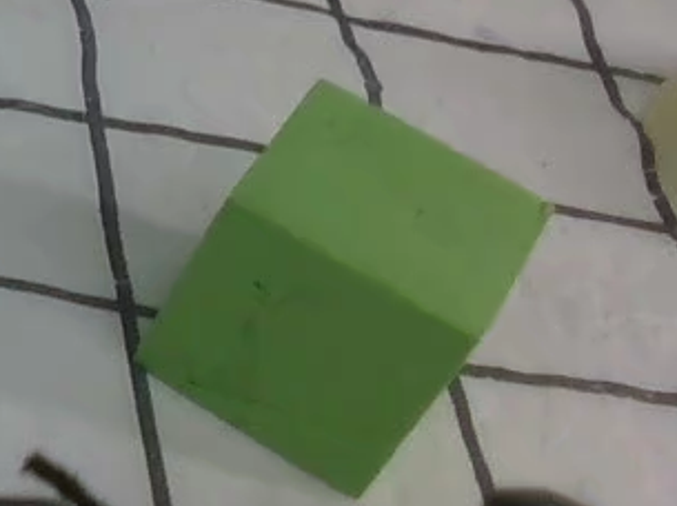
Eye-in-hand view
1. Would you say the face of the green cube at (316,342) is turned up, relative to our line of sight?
No
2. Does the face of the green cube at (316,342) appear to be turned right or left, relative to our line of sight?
Left
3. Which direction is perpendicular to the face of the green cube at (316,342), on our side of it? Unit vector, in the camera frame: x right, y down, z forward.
[-0.30, 0.49, -0.82]
